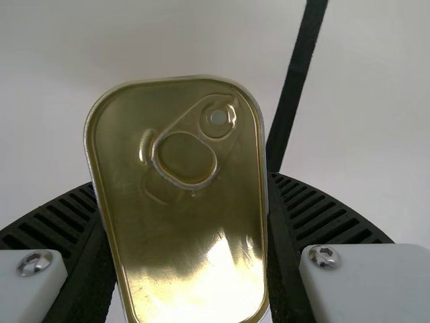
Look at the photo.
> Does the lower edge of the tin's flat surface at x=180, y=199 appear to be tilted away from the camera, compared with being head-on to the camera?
Yes.
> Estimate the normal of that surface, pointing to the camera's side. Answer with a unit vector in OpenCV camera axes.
x=0.12, y=0.13, z=-0.98
